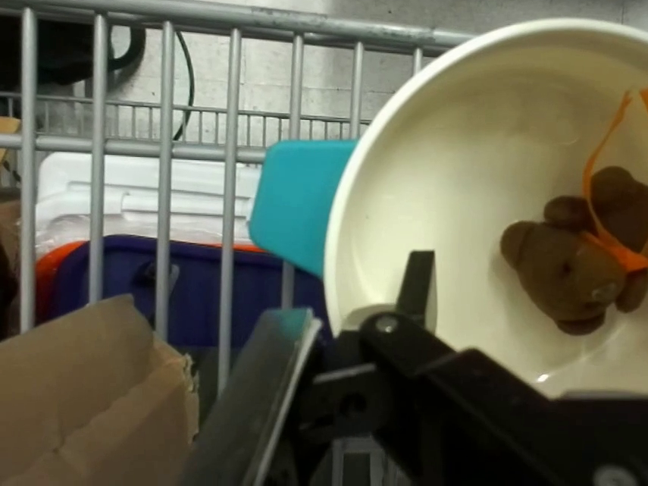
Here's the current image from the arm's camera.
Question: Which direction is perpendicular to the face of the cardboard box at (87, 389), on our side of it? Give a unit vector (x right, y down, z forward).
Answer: [0.93, -0.29, -0.24]

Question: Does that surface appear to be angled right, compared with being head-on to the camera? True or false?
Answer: true

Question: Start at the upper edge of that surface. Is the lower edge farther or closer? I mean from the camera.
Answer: closer

